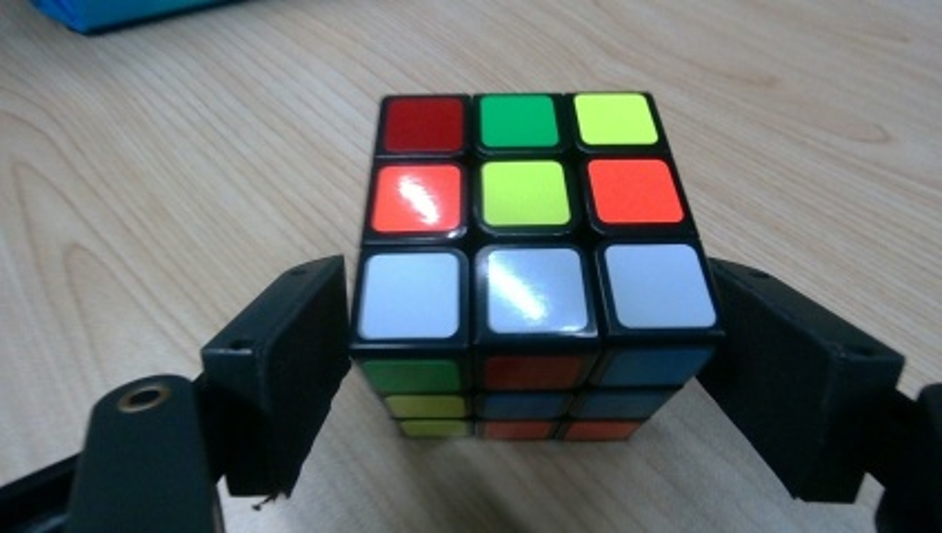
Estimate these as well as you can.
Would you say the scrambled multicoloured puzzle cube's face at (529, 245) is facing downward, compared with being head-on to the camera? no
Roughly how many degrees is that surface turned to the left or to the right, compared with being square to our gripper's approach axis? 3° left
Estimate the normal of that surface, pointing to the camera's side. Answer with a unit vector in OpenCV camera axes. [-0.03, -0.46, -0.89]
